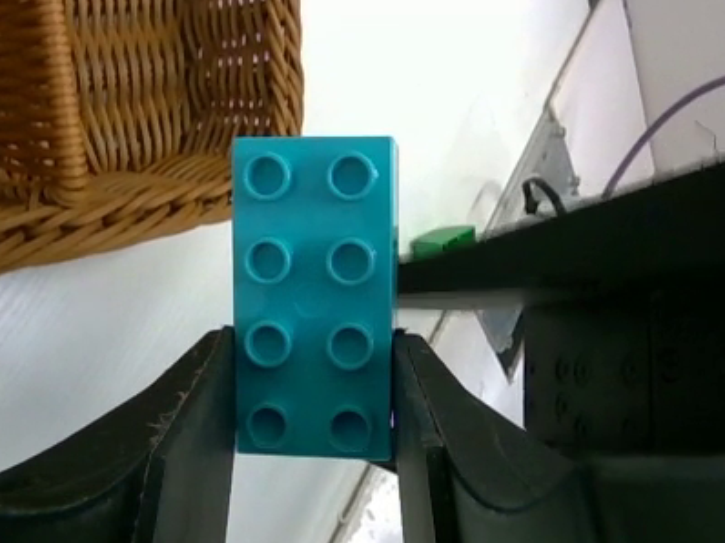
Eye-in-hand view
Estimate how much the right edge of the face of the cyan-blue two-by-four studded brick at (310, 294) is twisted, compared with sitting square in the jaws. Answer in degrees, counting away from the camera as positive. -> -3
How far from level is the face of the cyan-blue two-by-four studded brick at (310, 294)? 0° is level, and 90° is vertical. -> 57°
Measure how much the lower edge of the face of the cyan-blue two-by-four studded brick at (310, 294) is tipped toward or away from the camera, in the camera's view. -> away from the camera by 2°
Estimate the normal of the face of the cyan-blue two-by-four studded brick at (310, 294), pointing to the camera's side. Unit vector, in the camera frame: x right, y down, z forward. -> [-0.03, 0.00, -1.00]
